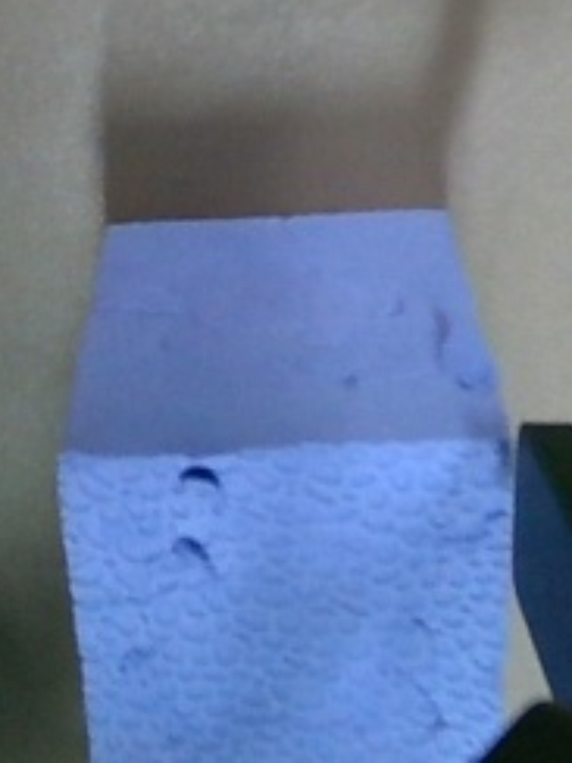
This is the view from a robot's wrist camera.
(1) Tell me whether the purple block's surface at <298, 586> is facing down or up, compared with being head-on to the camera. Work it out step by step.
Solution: Normal (right, down, forward): [0.01, 0.54, -0.84]
Result: down
